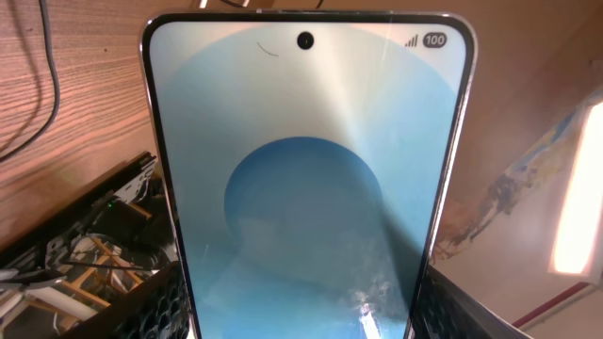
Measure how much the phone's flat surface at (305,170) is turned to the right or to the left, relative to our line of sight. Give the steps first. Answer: Normal (right, down, forward): x=-0.03, y=0.39, z=-0.92
Result: 1 deg left
